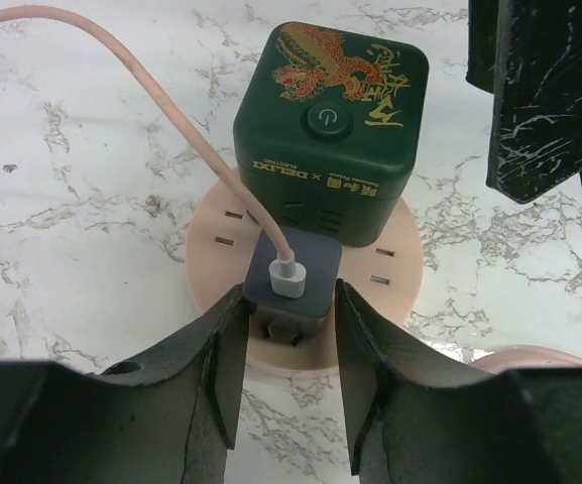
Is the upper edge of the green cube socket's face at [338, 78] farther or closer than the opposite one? Farther
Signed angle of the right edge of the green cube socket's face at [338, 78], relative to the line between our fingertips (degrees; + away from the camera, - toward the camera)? 3
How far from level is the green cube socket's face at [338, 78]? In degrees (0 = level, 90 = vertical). 1°
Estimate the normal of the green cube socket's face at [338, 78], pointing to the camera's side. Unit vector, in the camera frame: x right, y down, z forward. (0.03, -0.38, -0.92)
